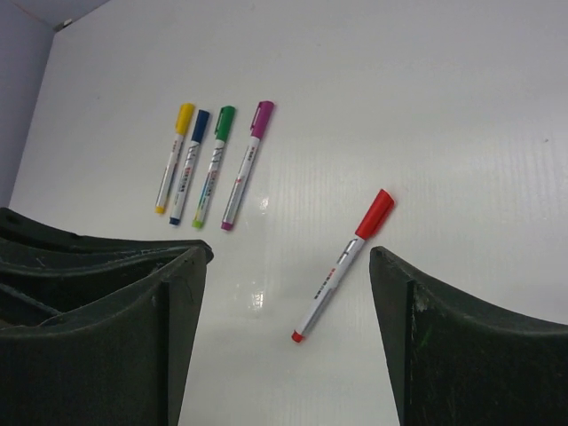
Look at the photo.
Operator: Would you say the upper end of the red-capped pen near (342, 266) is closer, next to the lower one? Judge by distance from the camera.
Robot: Yes.
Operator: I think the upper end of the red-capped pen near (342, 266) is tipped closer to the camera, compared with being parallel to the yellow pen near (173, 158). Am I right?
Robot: Yes.
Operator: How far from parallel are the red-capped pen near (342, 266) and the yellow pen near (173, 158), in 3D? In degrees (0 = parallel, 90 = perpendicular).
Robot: 24 degrees.
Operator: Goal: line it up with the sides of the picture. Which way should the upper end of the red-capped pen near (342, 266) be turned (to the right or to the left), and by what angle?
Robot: Turn it left by 33 degrees.
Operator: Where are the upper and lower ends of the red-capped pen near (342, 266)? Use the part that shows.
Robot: (389, 193) and (294, 340)
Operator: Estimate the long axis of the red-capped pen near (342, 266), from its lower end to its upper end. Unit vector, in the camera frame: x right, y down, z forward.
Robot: x=0.52, y=-0.85, z=-0.11
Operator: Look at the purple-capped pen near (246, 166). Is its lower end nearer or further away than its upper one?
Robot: Nearer.
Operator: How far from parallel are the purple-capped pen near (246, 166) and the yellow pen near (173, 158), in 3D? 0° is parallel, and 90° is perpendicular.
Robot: 6 degrees.
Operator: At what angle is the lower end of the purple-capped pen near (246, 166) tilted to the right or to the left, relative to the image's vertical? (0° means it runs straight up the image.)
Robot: Left by 18 degrees.
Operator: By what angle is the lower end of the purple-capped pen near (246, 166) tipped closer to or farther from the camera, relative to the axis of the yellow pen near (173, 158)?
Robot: Farther by 4 degrees.
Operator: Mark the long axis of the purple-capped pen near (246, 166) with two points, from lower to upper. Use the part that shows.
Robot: (225, 229) and (267, 100)
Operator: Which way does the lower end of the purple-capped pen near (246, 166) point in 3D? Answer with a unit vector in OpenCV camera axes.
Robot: x=-0.30, y=0.95, z=-0.09
